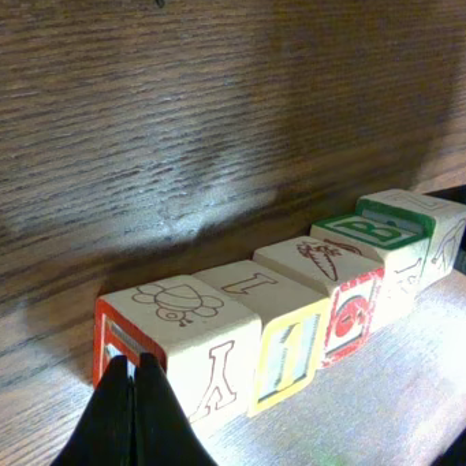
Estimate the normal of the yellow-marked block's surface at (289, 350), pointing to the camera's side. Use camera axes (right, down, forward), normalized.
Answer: [0.71, 0.29, -0.65]
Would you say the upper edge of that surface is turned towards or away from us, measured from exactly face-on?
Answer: Towards.
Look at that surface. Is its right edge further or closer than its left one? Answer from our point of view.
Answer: Further.
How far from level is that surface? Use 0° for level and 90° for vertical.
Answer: 2°.
